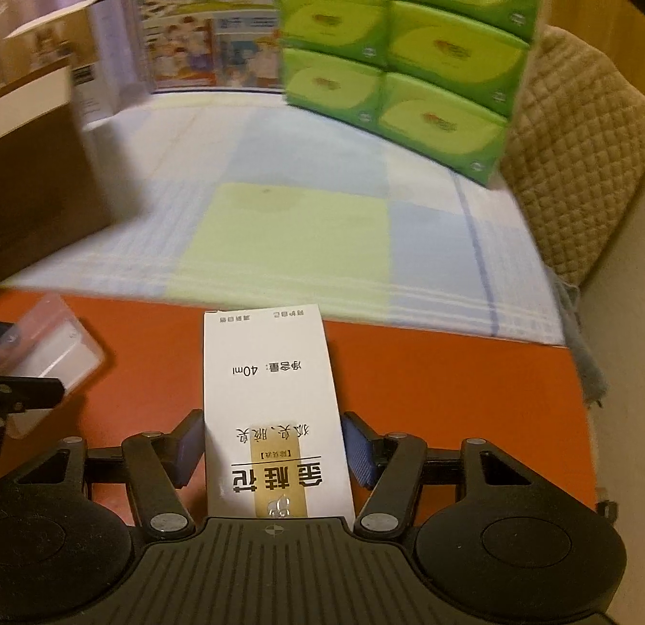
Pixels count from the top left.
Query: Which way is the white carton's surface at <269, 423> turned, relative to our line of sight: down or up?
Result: up
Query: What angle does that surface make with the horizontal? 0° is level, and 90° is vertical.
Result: 1°
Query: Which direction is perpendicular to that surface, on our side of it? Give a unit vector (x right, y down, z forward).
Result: x=0.07, y=-0.56, z=-0.82
